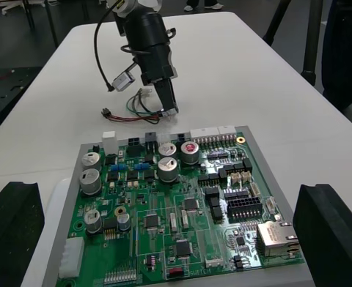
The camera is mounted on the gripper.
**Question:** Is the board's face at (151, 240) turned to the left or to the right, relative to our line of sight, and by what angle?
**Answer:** left by 8°

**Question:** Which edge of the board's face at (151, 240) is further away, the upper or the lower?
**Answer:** upper

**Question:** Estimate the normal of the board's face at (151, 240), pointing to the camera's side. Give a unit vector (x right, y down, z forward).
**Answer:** [-0.06, -0.74, -0.67]

